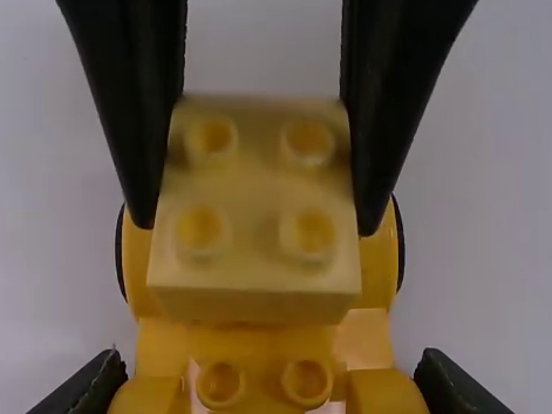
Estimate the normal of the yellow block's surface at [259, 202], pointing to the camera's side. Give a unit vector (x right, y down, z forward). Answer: [0.05, -0.35, -0.93]
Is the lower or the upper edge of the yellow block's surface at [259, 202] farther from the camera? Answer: upper
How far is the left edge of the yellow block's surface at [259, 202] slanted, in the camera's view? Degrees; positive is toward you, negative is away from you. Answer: 1
